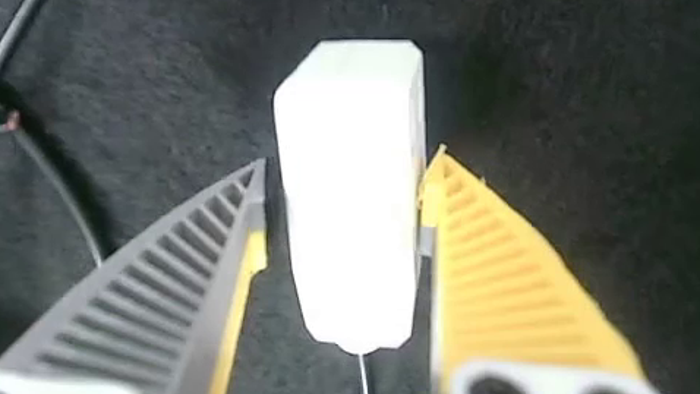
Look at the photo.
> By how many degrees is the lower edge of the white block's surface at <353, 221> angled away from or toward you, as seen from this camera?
38° away
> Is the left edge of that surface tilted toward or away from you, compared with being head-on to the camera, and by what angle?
6° away
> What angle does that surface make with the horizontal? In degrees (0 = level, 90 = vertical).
9°
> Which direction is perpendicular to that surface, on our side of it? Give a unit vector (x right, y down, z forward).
(-0.09, 0.58, -0.81)
